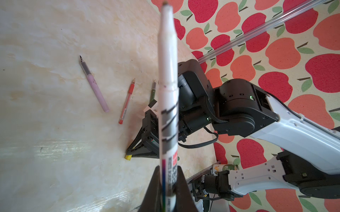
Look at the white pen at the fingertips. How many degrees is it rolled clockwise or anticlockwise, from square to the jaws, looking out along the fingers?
2° anticlockwise

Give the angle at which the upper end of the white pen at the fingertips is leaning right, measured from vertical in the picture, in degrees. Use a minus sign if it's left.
-2

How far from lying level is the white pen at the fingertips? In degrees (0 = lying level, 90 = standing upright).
21°

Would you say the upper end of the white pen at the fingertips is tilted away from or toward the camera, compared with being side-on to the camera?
toward

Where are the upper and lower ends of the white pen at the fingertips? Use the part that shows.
[164, 1] and [171, 211]

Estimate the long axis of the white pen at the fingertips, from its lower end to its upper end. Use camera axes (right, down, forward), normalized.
x=-0.03, y=-0.97, z=-0.25

